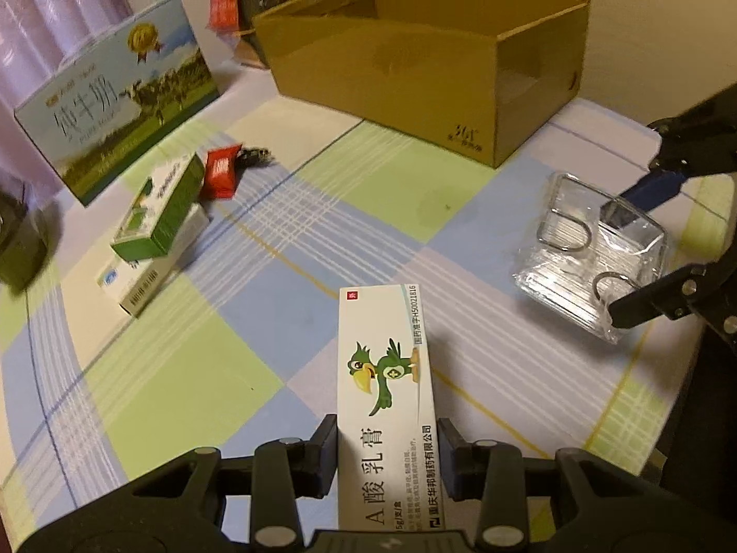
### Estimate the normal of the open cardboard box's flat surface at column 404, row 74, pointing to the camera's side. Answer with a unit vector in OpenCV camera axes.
(-0.67, 0.68, -0.30)

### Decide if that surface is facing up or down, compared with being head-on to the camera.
down

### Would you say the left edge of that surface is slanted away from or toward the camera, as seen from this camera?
away from the camera

